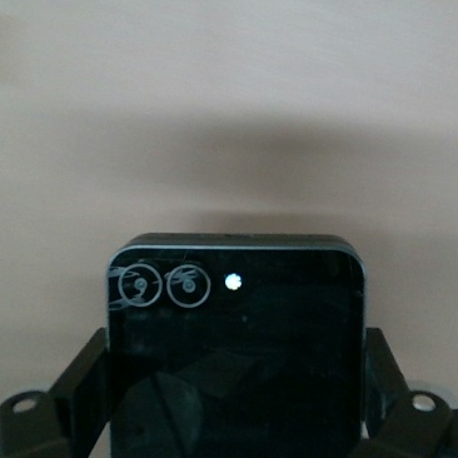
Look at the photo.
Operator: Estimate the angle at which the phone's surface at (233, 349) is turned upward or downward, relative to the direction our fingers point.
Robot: up by 1 degree
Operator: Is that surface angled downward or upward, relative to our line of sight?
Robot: down
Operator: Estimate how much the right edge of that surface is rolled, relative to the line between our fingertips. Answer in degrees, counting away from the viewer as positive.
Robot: 2
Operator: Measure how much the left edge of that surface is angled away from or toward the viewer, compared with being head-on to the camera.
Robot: away by 2 degrees
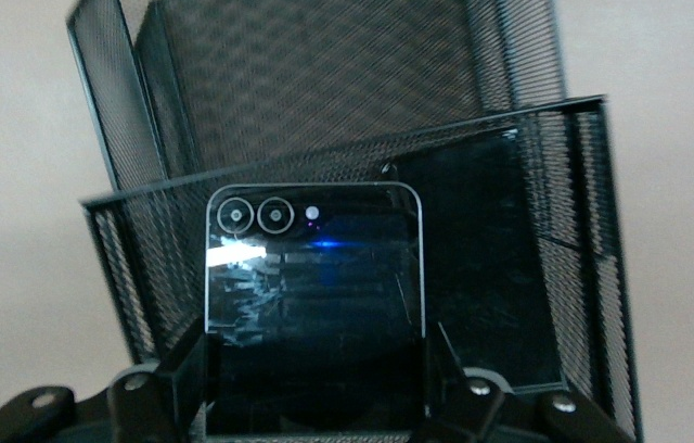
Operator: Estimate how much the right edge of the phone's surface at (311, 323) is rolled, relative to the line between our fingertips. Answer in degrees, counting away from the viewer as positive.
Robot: 2
